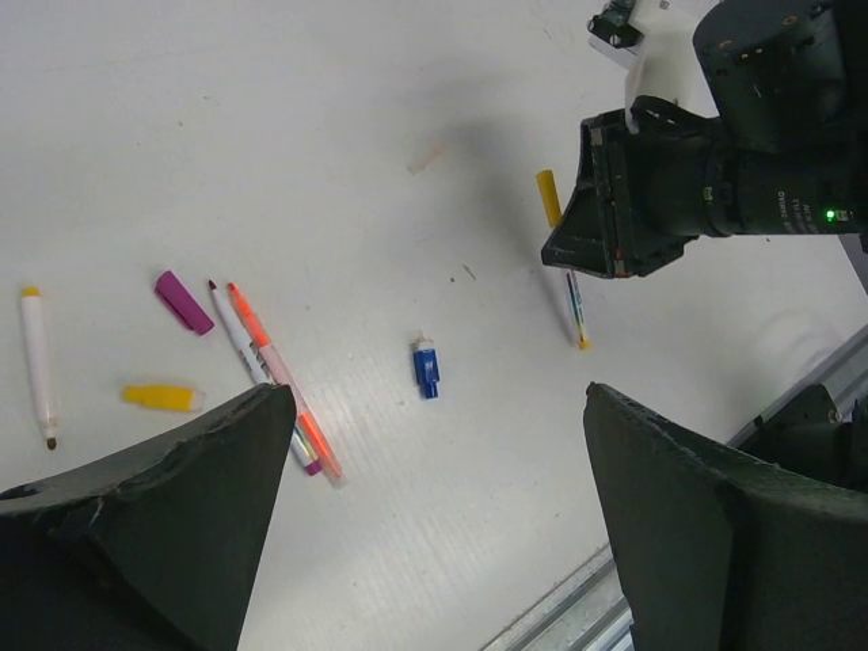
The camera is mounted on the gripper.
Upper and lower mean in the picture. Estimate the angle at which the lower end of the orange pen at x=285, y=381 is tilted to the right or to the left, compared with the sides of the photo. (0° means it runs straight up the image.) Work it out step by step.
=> Ends: lower x=340, y=477; upper x=230, y=283
Result: 29 deg to the right
